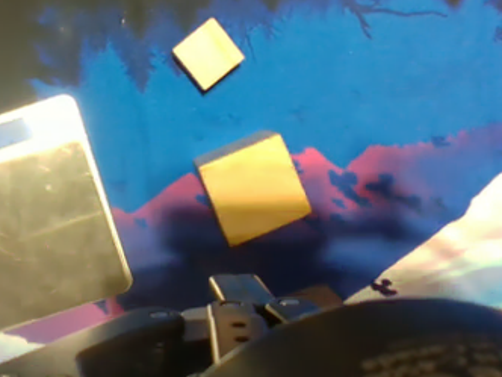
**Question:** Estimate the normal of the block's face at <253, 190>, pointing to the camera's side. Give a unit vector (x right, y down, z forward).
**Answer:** (0.13, 0.13, -0.98)

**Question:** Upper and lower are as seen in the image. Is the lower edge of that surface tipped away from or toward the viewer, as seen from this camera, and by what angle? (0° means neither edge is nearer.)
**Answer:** Away by 8°.

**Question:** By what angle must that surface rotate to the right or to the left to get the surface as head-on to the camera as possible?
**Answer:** Turn it left by 8°.

